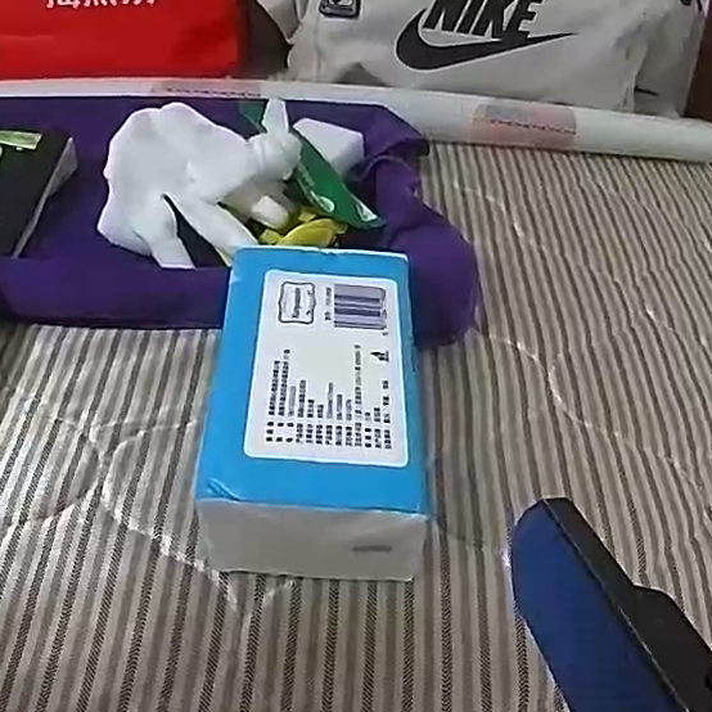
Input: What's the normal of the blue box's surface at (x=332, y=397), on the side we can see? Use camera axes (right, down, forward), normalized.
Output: (0.09, -0.70, -0.71)
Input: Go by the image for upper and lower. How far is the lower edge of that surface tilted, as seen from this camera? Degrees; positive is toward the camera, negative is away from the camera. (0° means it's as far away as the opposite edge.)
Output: 42
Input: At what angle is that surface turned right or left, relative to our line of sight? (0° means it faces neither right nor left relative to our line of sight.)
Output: 6° right.
